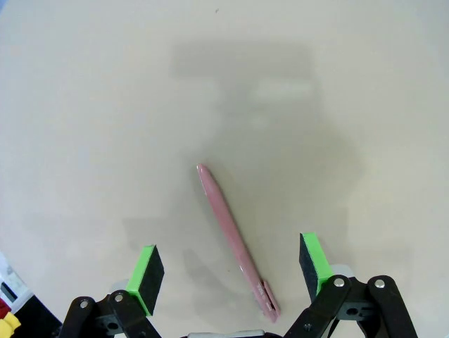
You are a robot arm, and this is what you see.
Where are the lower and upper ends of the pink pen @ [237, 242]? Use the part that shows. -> [276, 320] and [199, 163]
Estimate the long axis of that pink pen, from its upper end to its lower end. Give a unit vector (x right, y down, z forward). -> x=0.40, y=0.89, z=0.21
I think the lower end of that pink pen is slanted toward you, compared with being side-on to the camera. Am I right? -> no
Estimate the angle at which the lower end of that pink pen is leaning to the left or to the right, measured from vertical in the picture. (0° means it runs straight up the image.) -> right by 26°
